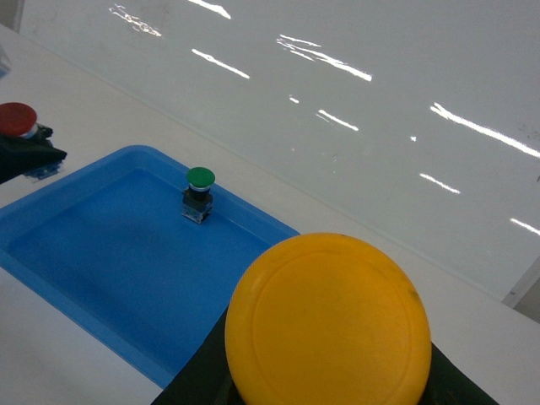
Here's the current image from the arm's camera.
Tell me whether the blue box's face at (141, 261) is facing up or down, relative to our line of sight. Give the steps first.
Normal (right, down, forward): (0.23, -0.73, -0.65)
Result: Up.

